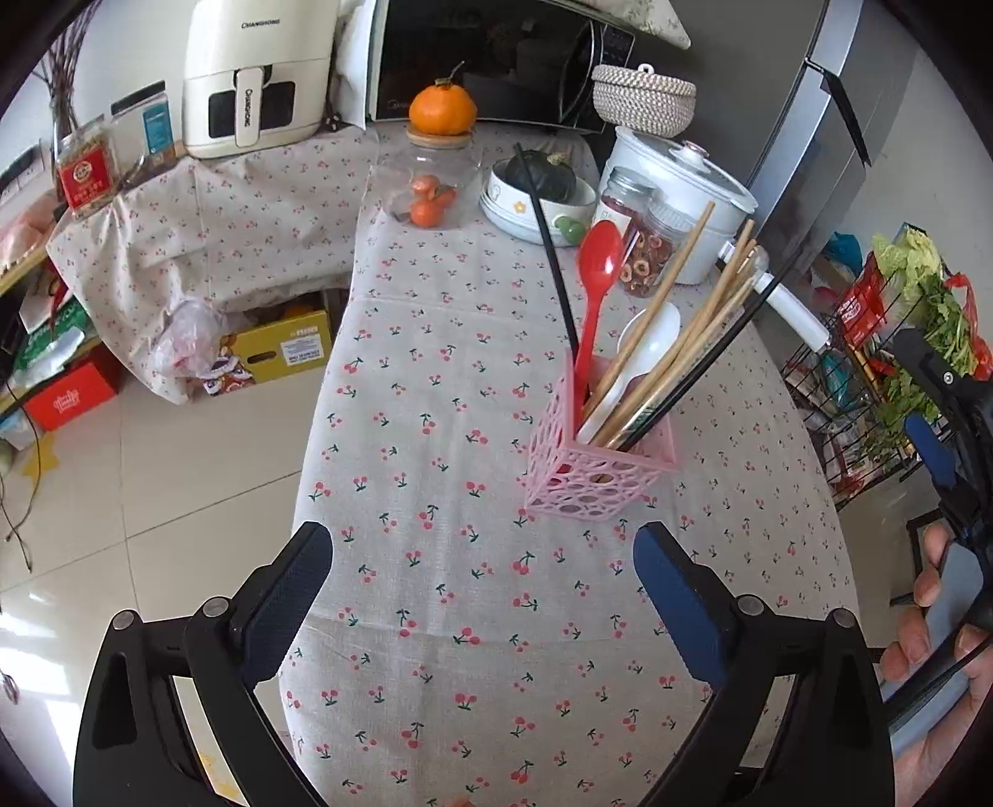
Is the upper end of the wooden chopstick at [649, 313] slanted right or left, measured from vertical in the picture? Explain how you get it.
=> Ends: upper [712, 201]; lower [579, 423]
Result: right
